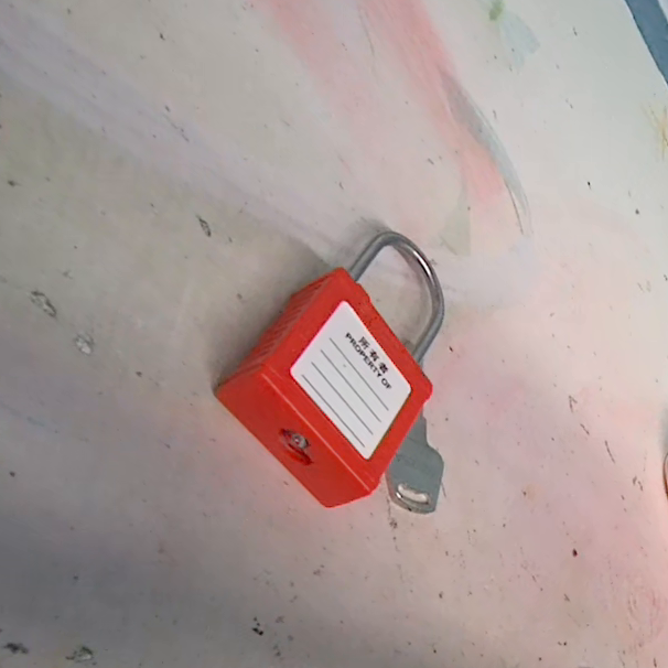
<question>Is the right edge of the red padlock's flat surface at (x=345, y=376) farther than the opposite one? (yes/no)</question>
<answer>Yes</answer>
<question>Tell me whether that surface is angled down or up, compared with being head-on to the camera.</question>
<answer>Up</answer>
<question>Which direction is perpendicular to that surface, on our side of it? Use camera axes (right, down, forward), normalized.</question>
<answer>[0.60, -0.33, -0.73]</answer>
